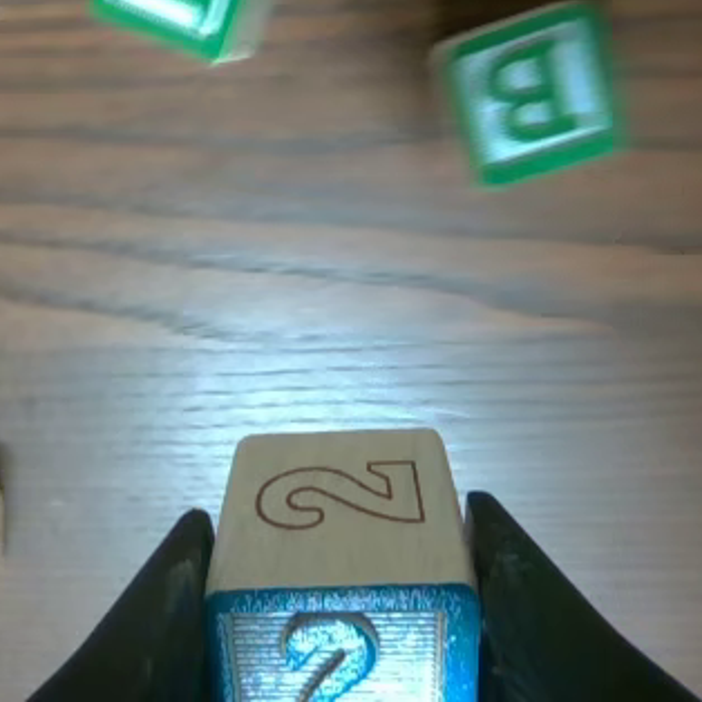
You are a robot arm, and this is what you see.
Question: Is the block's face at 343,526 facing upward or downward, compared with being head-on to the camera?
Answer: up

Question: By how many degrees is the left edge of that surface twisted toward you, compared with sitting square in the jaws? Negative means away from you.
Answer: -3

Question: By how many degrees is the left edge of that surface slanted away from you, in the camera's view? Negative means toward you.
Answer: 2

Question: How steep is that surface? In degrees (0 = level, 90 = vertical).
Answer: 88°

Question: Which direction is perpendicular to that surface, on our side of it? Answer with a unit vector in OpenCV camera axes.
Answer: (-0.02, -0.90, -0.44)

